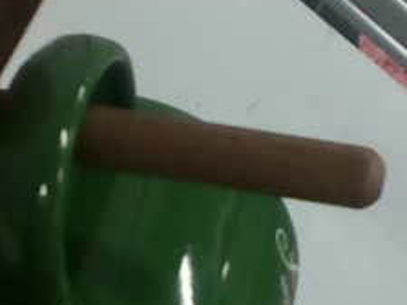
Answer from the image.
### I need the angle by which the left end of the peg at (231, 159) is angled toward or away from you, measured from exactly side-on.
12 degrees away.

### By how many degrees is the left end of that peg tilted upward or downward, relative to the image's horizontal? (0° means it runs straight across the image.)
9 degrees up.

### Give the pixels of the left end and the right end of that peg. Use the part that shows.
(80, 134) and (384, 184)

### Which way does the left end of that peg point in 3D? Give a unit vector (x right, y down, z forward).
x=-0.96, y=-0.16, z=0.23

